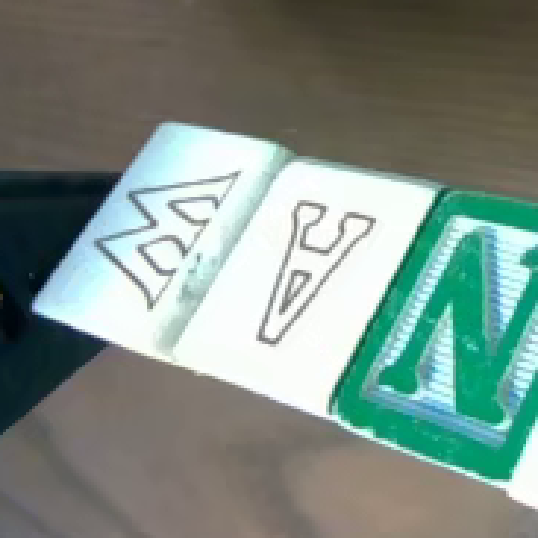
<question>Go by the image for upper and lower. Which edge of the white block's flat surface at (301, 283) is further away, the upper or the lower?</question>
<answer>The upper edge.</answer>
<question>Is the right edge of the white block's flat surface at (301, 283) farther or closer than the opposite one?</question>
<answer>Closer.</answer>
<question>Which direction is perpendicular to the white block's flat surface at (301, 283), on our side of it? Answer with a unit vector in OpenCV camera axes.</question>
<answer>[-0.70, -0.37, -0.61]</answer>
